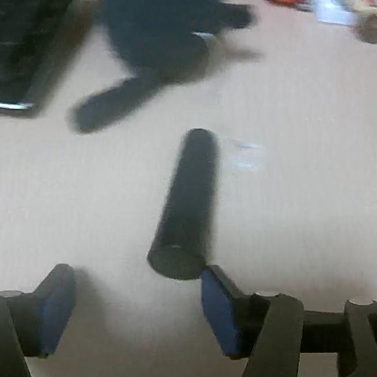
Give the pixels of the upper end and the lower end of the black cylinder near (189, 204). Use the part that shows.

(205, 129) and (171, 278)

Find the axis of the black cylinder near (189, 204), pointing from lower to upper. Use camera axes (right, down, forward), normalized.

(0.16, -0.68, 0.72)

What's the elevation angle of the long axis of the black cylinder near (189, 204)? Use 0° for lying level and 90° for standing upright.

6 degrees.

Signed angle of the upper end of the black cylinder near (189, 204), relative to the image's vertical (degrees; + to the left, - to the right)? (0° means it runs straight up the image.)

-13

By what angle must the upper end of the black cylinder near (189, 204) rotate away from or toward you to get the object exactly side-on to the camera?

Turn it toward me by 46 degrees.

